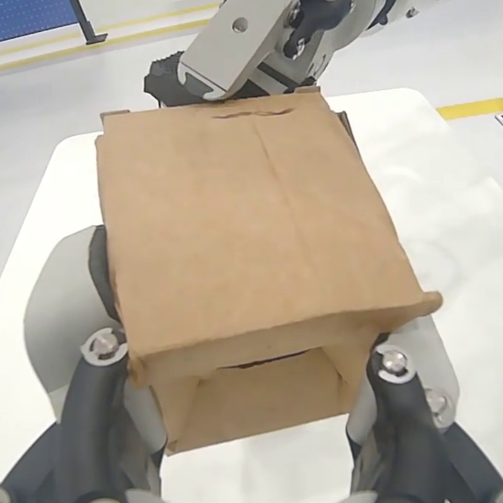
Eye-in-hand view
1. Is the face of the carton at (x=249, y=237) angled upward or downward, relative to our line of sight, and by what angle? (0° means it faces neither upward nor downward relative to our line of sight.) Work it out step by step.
Normal (right, down, forward): x=0.04, y=-0.55, z=-0.83
Result: Up by 35 deg
